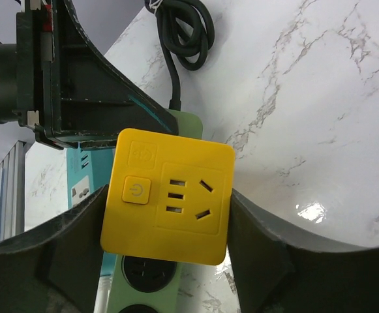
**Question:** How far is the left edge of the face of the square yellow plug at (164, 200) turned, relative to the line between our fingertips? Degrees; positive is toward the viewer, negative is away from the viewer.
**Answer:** 5

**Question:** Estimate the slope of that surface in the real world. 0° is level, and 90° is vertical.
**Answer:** 46°

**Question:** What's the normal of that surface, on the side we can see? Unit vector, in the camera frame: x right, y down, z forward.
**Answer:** x=0.16, y=-0.15, z=-0.98

